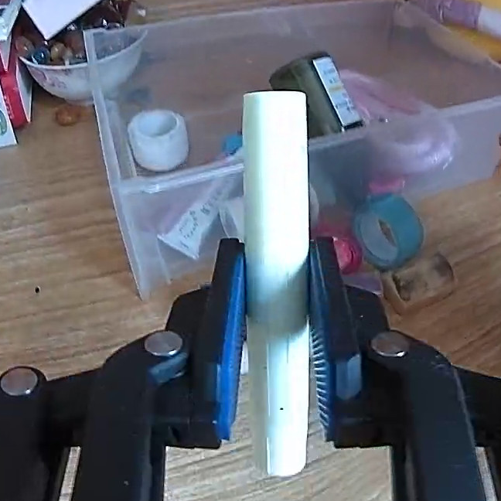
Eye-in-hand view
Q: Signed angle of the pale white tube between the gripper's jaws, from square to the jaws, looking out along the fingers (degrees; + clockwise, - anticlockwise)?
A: -2
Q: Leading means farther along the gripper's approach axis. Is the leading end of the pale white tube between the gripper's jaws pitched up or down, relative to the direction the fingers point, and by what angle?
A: Up by 72°.
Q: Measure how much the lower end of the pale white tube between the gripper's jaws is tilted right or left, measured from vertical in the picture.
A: Right by 1°.
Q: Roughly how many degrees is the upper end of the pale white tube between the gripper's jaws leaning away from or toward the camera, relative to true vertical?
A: Away by 39°.
